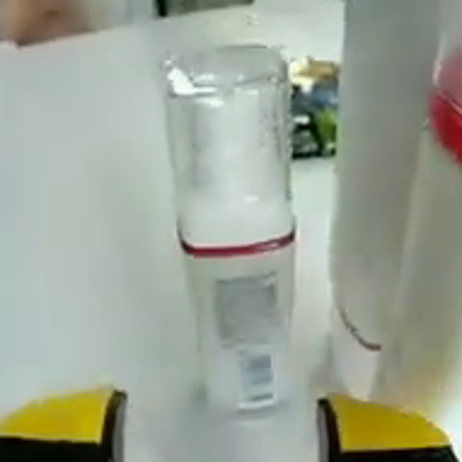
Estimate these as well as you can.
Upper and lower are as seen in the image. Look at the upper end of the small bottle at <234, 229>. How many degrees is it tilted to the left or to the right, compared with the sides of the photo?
Left by 4°
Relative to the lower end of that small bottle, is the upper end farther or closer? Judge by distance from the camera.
Closer
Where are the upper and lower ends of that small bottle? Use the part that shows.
<220, 47> and <248, 410>
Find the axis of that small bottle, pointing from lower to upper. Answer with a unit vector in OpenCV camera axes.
[-0.07, -0.83, -0.55]
